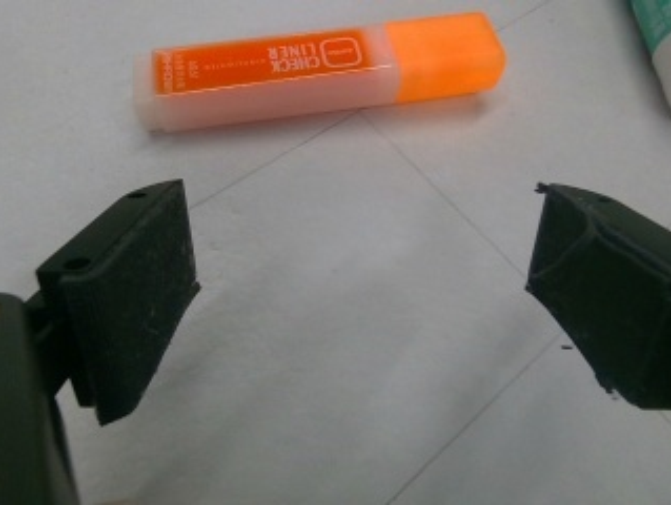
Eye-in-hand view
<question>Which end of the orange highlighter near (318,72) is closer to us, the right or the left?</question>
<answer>The left end</answer>
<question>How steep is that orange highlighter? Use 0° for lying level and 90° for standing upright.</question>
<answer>2°</answer>
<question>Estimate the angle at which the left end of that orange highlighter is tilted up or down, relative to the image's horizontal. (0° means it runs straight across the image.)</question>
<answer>7° down</answer>
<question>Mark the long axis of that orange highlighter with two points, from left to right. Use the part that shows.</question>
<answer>(132,95) and (505,50)</answer>
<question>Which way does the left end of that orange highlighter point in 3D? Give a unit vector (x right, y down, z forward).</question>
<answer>x=-0.98, y=0.17, z=-0.13</answer>
